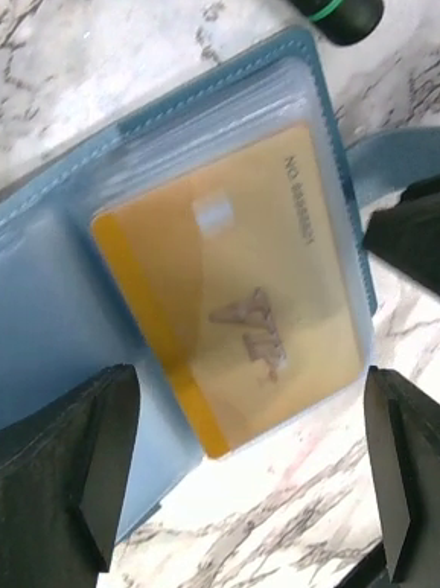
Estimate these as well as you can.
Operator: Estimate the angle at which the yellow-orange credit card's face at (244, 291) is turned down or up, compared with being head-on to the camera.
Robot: 30 degrees down
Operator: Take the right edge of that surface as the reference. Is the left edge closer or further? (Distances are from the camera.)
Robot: closer
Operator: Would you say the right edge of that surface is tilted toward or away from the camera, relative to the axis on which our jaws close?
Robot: away from the camera
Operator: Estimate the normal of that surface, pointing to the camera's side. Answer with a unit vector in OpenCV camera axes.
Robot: x=0.38, y=0.45, z=-0.81
